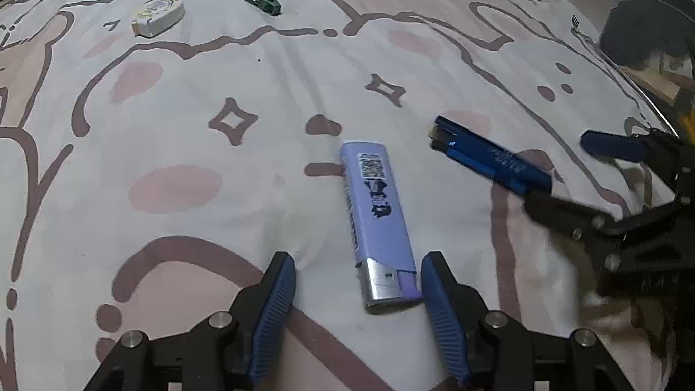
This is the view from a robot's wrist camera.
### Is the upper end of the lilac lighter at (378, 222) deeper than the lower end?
Yes

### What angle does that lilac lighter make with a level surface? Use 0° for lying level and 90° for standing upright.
2 deg

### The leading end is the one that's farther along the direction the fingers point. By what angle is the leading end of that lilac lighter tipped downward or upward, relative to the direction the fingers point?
Up by 43 deg

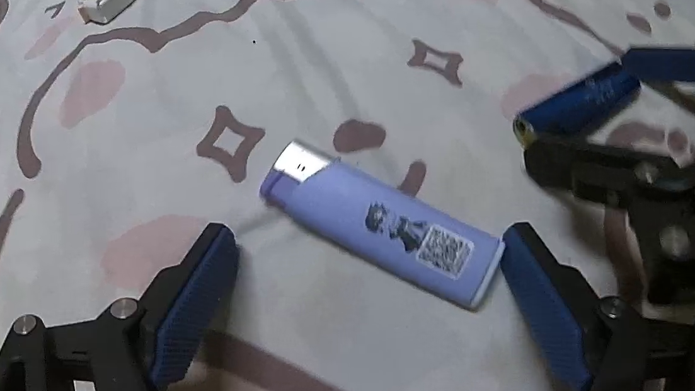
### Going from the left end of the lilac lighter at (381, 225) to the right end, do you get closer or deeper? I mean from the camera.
Closer

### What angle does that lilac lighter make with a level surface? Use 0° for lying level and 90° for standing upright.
1 deg

